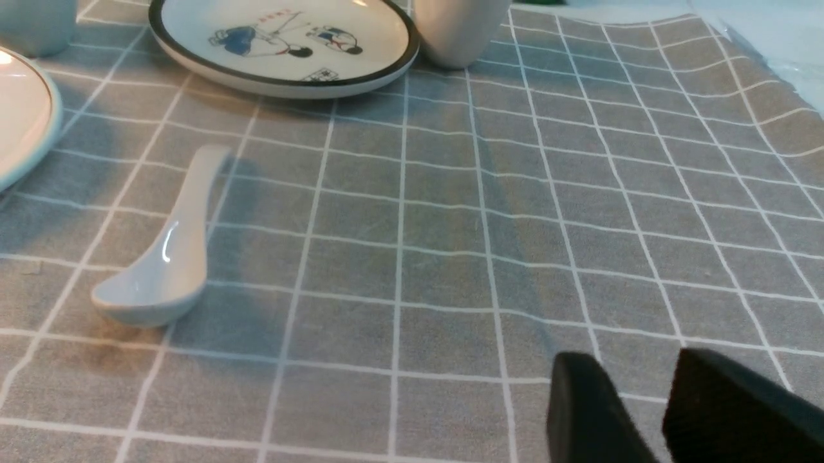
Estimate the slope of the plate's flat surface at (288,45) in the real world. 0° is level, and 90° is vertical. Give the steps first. Normal (right, down, forward): [0.16, -0.72, -0.67]
Up: [0.17, -0.72, -0.67]
Result: 0 deg.
